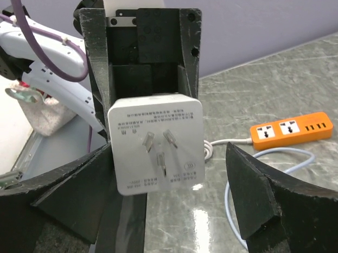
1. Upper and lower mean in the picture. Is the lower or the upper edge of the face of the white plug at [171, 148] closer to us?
the upper edge
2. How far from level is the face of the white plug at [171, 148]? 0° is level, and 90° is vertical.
58°
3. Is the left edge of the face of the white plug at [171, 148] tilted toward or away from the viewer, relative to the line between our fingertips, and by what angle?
toward the viewer by 10°
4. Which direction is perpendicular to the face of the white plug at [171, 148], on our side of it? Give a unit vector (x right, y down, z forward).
(0.13, 0.15, -0.98)
